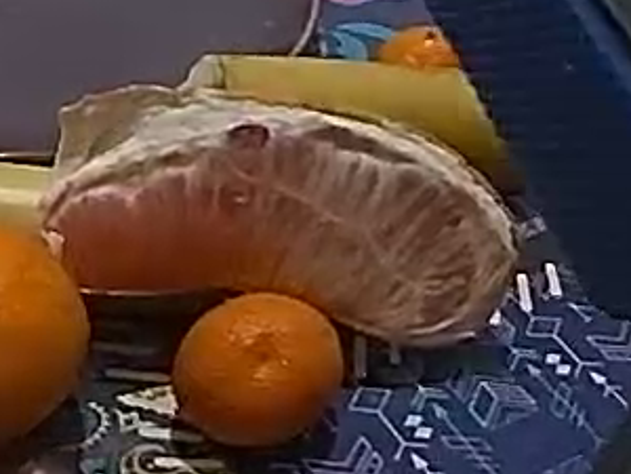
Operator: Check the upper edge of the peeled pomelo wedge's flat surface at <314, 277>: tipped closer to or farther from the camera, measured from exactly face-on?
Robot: Closer.
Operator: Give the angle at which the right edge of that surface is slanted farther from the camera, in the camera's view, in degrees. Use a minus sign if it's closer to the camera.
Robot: 8
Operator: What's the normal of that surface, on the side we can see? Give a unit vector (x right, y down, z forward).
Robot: (0.14, 0.21, -0.97)
